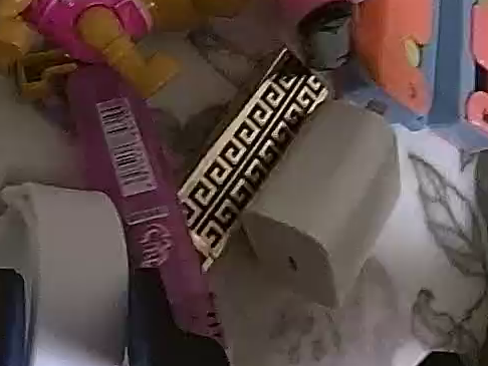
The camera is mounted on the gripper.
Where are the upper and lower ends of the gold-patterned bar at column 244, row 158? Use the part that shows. column 307, row 59 and column 178, row 255
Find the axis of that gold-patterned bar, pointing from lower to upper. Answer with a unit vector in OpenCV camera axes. (0.51, -0.77, 0.39)
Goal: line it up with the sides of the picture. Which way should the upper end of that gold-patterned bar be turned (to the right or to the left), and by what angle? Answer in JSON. {"turn": "left", "degrees": 33}
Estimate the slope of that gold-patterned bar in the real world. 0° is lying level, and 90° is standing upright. 1 degree
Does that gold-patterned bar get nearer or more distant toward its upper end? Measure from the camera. More distant
